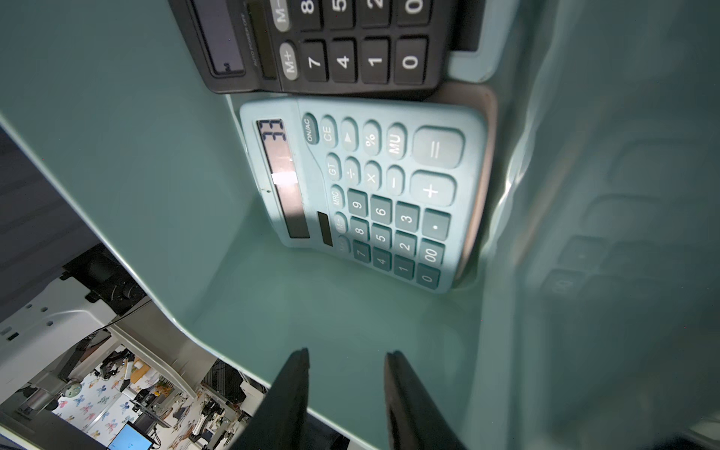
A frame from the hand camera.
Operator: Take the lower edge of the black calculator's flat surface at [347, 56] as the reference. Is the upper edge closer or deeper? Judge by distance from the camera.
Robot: closer
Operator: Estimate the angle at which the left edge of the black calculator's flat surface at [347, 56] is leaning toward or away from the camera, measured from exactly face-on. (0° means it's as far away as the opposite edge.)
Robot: 24 deg away
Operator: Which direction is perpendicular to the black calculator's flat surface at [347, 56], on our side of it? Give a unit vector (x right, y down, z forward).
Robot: [-0.37, 0.61, -0.70]
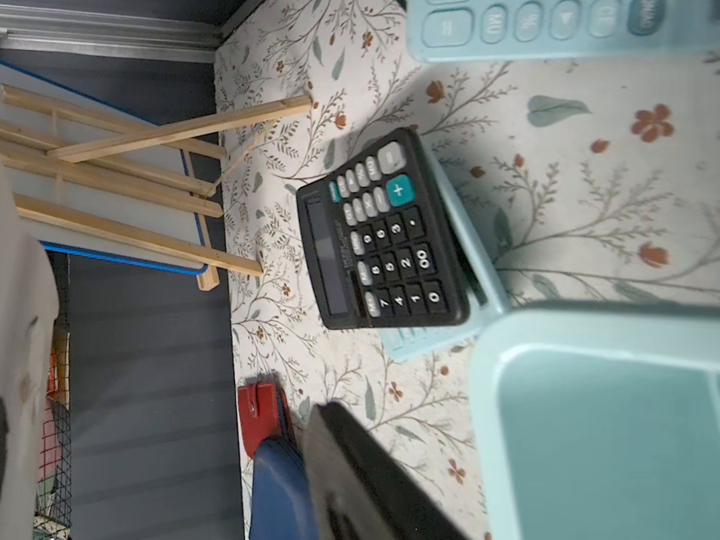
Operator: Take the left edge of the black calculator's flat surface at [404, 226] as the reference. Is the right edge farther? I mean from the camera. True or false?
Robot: false
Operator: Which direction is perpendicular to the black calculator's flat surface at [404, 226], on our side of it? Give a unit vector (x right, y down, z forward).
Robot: [-0.84, 0.12, -0.54]
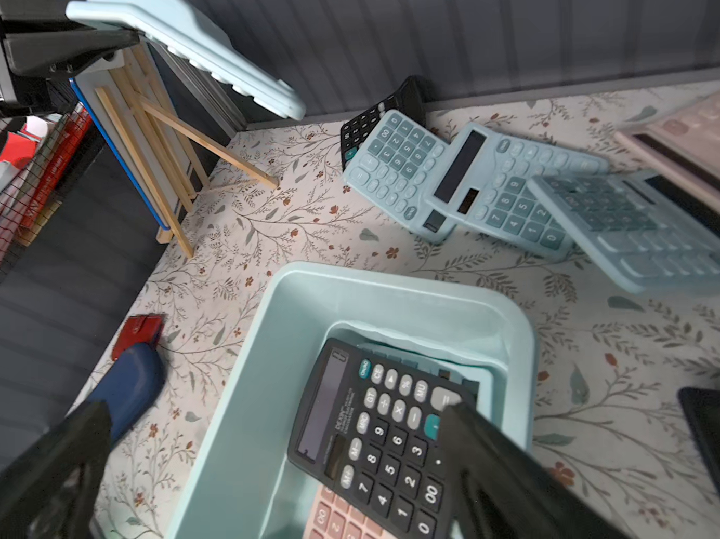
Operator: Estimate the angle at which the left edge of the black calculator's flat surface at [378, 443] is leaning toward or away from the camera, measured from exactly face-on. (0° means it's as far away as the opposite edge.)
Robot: 20 deg away
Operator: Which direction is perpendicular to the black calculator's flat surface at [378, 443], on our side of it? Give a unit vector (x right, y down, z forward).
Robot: [-0.39, -0.45, -0.81]
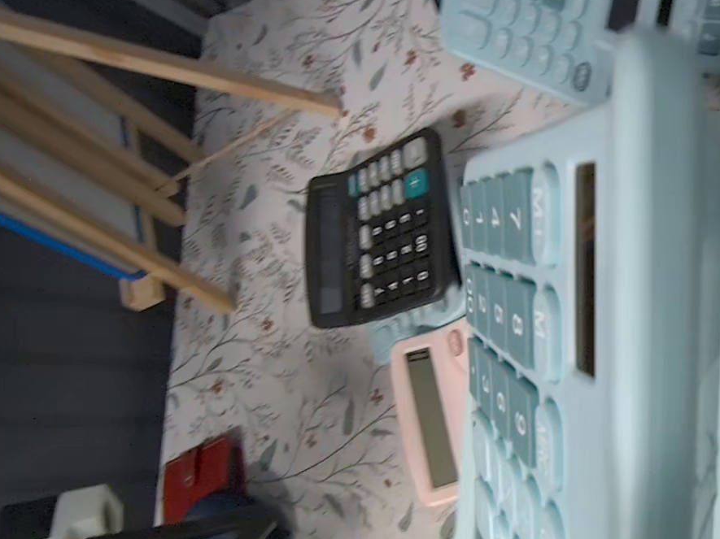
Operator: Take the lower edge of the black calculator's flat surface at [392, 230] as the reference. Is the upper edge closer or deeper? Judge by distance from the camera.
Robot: deeper
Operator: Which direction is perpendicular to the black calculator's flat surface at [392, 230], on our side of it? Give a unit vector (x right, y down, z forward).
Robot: [-0.84, -0.14, -0.52]
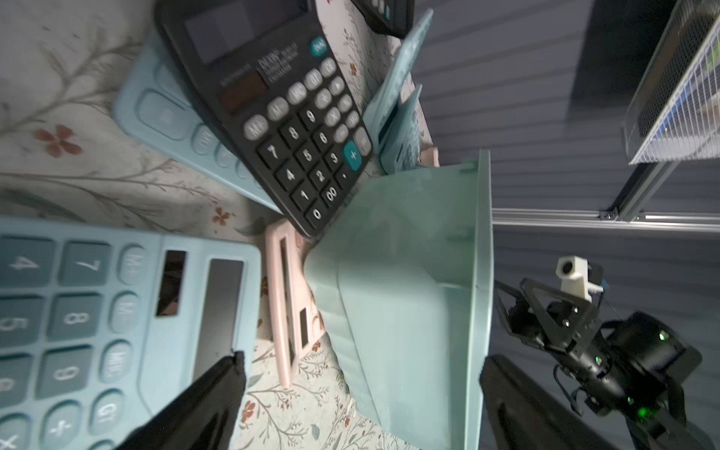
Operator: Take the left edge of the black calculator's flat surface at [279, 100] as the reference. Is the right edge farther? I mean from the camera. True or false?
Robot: true
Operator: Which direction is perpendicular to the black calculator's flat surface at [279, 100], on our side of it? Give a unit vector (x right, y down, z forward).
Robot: [0.77, 0.04, -0.64]
